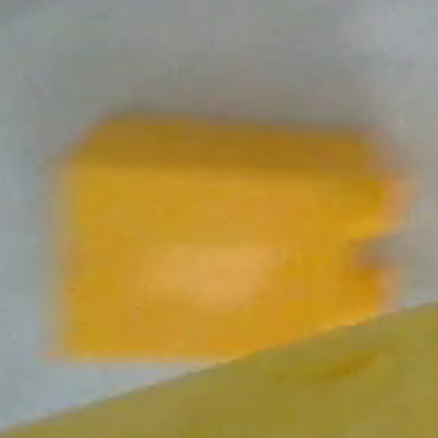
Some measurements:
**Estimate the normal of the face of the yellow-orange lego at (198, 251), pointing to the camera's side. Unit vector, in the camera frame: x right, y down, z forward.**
(-0.24, 0.46, -0.86)

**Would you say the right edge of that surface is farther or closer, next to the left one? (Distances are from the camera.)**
Closer

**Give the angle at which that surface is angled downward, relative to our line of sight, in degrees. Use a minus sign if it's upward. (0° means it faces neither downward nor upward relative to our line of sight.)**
29

